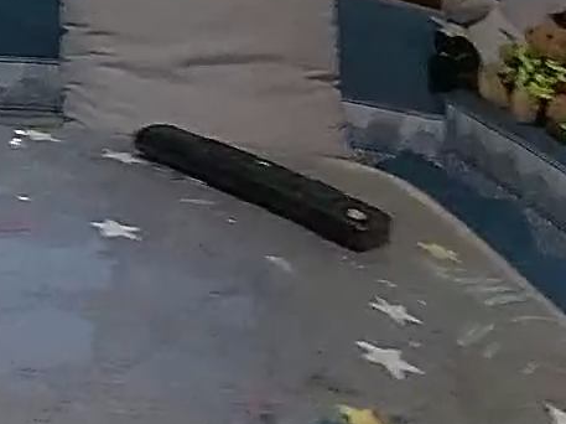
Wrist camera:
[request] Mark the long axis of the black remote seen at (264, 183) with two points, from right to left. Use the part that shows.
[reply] (388, 242) and (137, 131)
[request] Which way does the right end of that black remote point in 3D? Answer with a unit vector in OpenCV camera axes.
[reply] x=0.80, y=0.34, z=-0.49
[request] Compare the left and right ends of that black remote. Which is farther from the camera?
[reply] left
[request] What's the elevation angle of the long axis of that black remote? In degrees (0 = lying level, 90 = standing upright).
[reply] 0°
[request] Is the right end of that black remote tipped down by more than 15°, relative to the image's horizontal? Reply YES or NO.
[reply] YES
